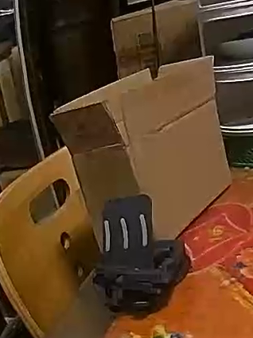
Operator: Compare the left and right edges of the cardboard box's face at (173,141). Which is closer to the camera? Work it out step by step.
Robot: Normal (right, down, forward): x=0.73, y=-0.03, z=-0.68
Result: left
